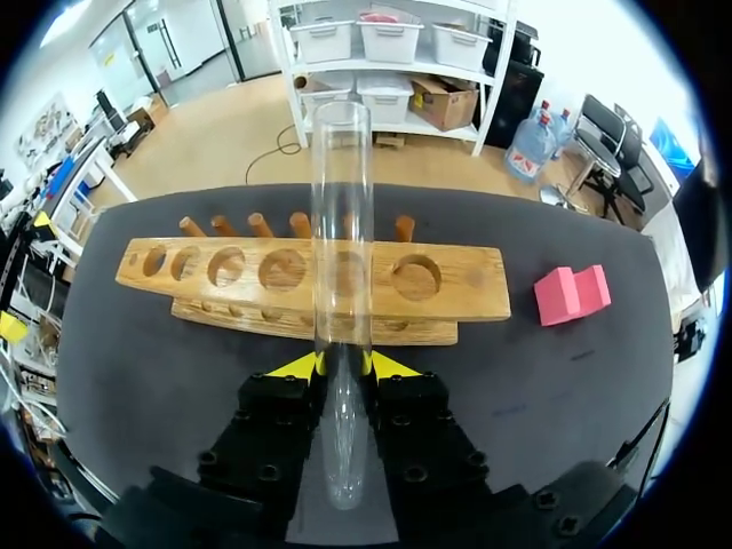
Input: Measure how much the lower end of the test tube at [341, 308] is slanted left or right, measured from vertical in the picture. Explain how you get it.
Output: Ends: lower [346, 509]; upper [342, 102]
Result: 1 degree right
